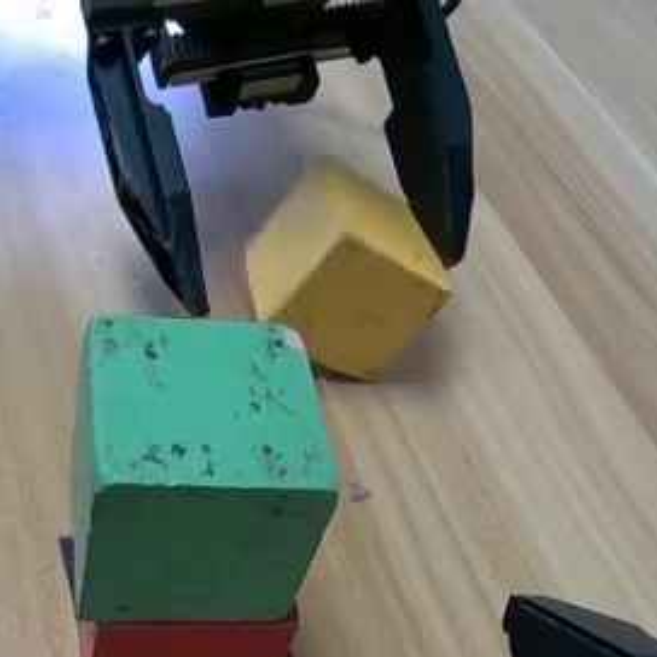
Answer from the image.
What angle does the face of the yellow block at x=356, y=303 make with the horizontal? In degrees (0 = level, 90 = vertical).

88°

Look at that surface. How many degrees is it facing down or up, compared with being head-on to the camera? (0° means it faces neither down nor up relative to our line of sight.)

37° down

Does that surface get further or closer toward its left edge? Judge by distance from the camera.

closer

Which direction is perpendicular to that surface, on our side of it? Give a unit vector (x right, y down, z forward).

[0.11, 0.61, -0.78]

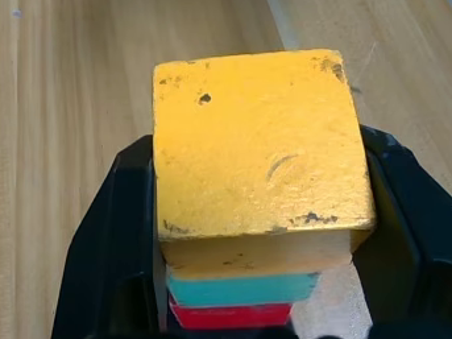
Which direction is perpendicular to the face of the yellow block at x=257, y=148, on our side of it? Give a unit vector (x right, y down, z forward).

[-0.02, -0.36, -0.93]

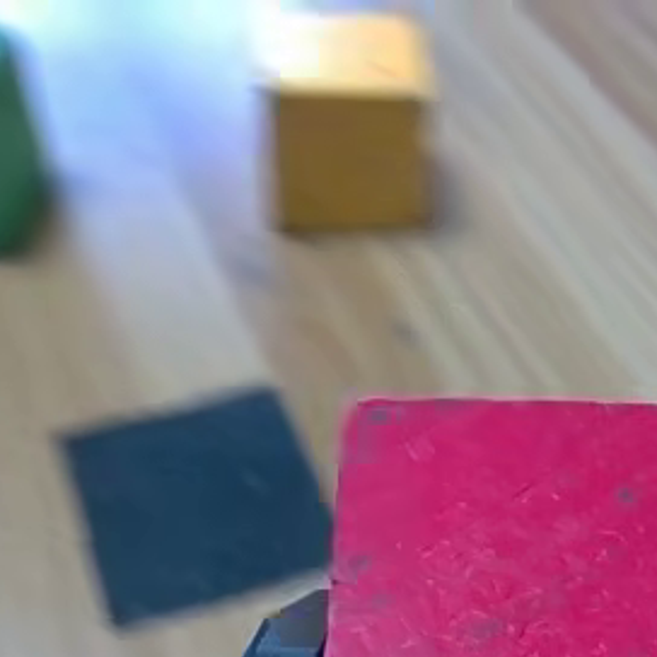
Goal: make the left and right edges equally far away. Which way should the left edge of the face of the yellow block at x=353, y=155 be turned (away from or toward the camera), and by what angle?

turn it 4° away from the camera

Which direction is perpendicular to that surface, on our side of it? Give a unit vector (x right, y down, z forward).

[0.05, 0.63, -0.78]

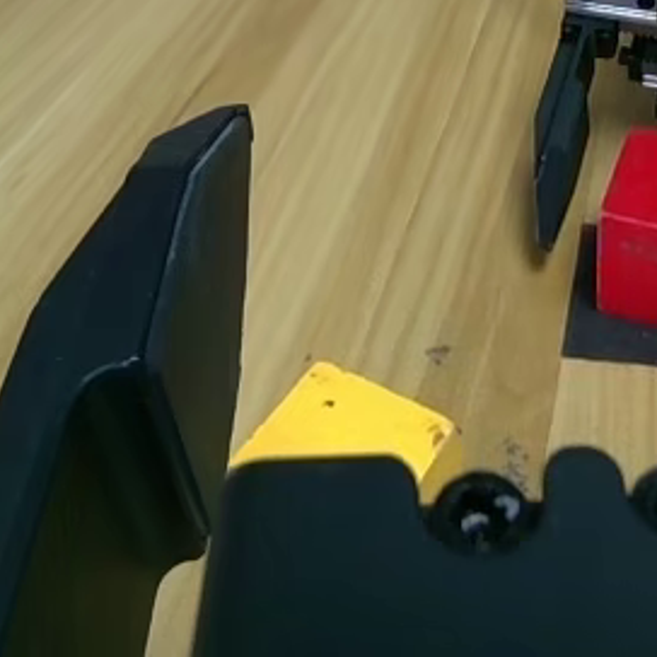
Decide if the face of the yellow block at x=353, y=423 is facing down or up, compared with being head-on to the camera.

up

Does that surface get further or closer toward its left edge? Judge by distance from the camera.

further

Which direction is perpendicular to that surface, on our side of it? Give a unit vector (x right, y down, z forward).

[-0.14, -0.66, -0.74]

